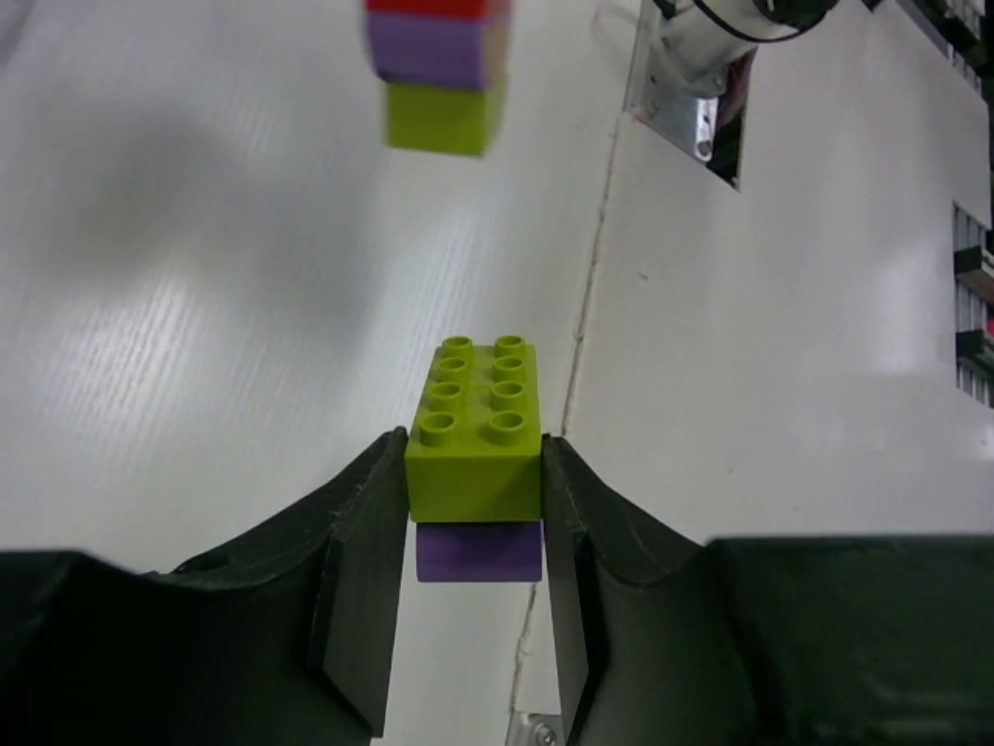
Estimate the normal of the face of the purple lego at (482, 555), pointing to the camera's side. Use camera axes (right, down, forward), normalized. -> (-0.02, 0.22, -0.97)
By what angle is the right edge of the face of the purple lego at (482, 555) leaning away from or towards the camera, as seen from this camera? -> 3 degrees towards the camera
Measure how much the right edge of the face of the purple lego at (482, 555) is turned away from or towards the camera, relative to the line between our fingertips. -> 1 degree towards the camera
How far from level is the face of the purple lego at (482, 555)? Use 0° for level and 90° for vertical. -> 38 degrees
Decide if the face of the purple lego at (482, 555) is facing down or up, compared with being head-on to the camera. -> Down
